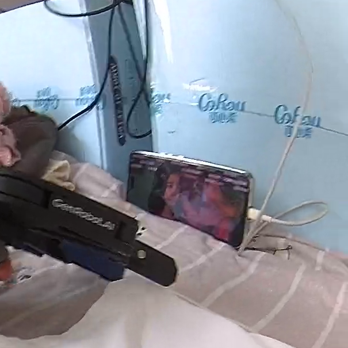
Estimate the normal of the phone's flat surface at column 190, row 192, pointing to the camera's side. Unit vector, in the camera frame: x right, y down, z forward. x=-0.52, y=-0.15, z=-0.84
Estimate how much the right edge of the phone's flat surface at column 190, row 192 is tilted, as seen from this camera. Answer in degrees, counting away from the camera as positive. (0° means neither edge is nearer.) -29
